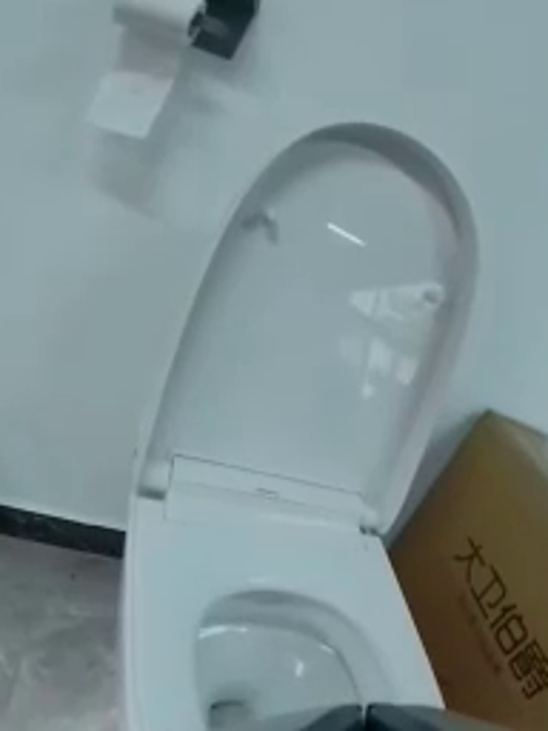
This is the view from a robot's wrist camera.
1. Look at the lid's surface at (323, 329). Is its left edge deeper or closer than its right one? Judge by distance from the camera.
Closer
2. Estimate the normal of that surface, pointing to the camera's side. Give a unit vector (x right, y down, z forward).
x=0.20, y=0.19, z=-0.96
